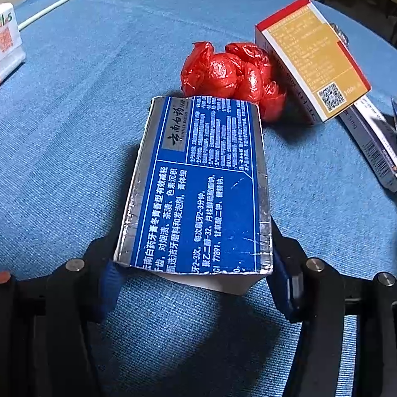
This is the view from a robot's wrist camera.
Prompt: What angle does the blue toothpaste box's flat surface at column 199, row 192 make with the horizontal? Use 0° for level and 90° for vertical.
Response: 4 deg

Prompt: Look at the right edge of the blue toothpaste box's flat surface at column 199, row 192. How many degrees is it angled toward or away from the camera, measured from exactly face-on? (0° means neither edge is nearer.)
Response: 5 deg away from the camera

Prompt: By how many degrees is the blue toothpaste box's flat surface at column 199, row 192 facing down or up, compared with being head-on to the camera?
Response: 28 deg up

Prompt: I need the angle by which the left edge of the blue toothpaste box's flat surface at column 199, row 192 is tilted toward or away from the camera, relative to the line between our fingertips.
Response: 2 deg toward the camera

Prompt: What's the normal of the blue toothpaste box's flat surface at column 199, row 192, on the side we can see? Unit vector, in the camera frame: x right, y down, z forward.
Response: (0.08, -0.44, -0.89)

